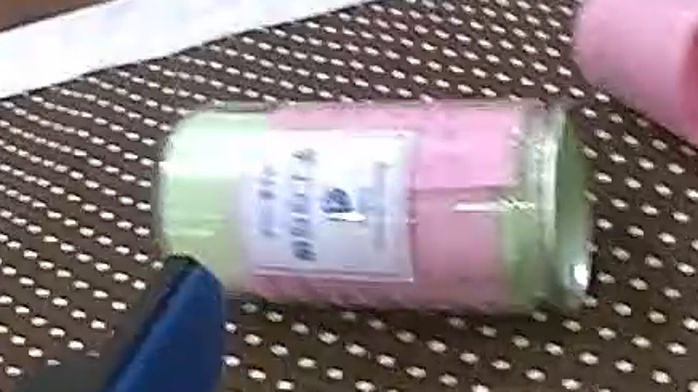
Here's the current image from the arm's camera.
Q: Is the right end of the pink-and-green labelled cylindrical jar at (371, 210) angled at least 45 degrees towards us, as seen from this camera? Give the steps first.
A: Ends: right (590, 216); left (154, 197)
Axis, left to right (right, down, forward): (0.93, 0.03, -0.36)
Result: No
